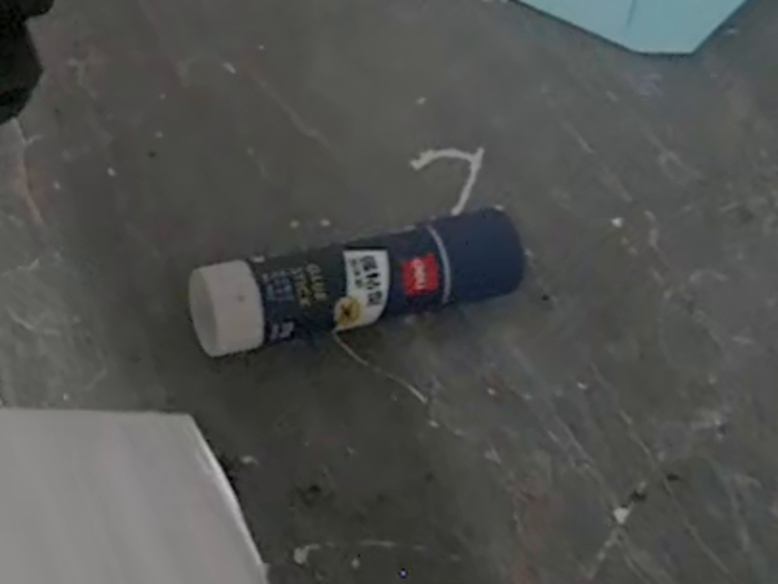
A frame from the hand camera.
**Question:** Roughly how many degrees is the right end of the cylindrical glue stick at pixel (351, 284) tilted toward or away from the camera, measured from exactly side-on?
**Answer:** Away by 22 degrees

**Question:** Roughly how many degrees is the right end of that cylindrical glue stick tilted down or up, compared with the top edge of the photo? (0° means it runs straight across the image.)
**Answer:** Up by 12 degrees

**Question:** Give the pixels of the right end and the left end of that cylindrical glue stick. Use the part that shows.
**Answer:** (522, 247) and (192, 319)

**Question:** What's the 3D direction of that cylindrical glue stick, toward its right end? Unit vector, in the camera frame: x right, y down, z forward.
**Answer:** x=0.90, y=-0.20, z=0.39

